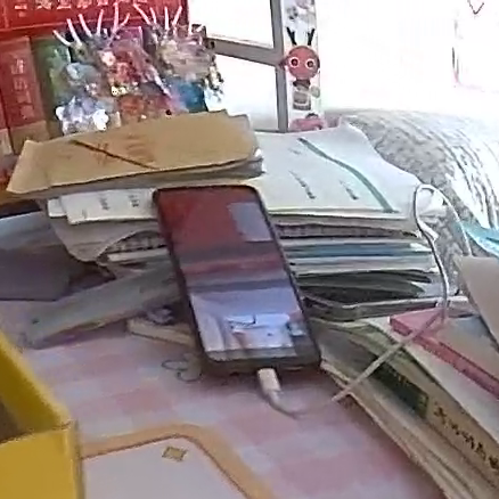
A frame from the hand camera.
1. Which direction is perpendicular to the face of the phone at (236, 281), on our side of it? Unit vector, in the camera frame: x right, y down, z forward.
x=0.12, y=-0.68, z=-0.72
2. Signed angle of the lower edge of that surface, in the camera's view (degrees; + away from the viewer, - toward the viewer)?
-41
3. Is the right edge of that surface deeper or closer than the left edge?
deeper
